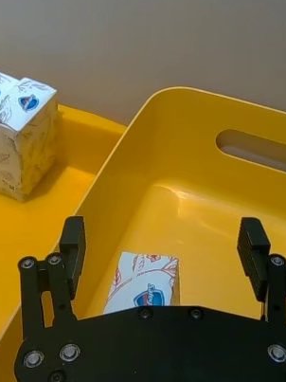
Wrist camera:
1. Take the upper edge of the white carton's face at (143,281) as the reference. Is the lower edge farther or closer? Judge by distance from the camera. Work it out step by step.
Normal (right, down, forward): [-0.01, -0.66, -0.75]
Result: Closer.
